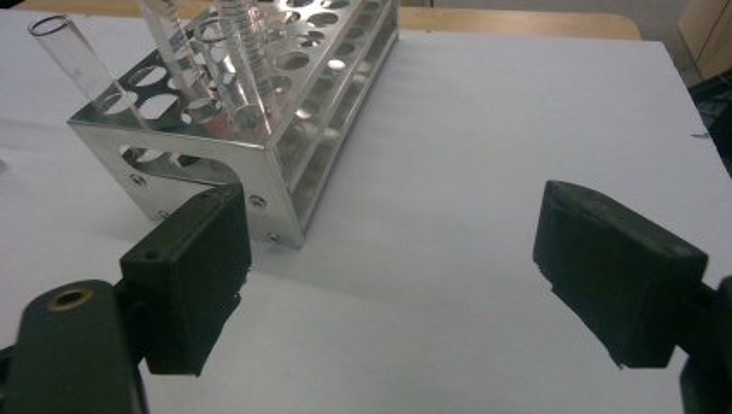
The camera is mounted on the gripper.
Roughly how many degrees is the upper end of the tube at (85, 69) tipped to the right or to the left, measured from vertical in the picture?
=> Left by 39 deg
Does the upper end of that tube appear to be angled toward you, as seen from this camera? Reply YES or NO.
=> YES
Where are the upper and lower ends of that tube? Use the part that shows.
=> (44, 18) and (120, 112)
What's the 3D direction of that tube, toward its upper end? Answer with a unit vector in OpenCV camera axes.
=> x=-0.08, y=-0.56, z=-0.83
